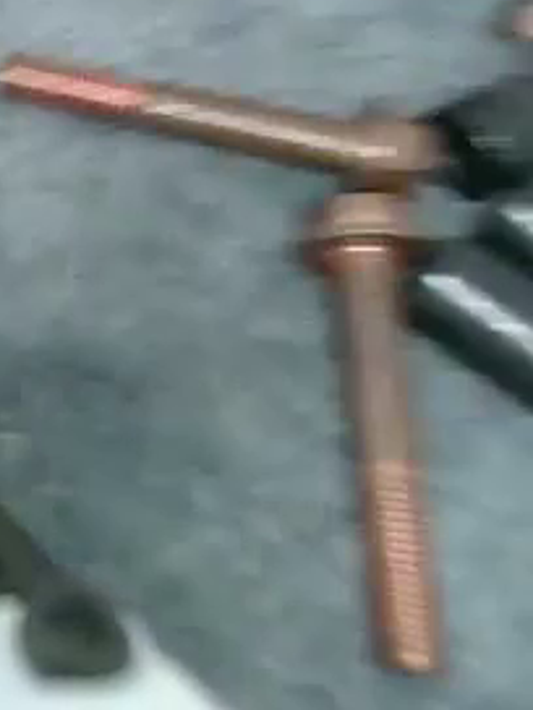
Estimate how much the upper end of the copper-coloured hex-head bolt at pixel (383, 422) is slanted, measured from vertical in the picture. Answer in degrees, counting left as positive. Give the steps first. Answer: Ends: upper (355, 193); lower (410, 672)
Result: 7
